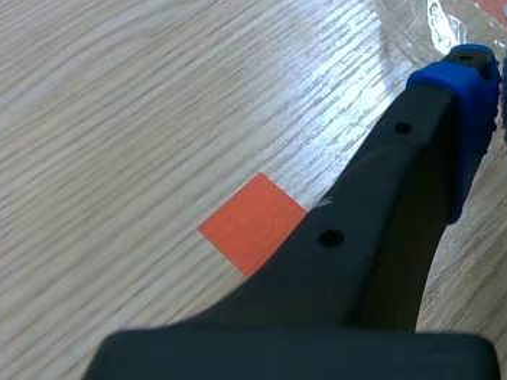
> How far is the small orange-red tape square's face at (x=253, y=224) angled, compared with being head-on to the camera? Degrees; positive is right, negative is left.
-18
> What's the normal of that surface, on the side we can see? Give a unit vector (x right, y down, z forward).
[-0.28, -0.37, -0.88]
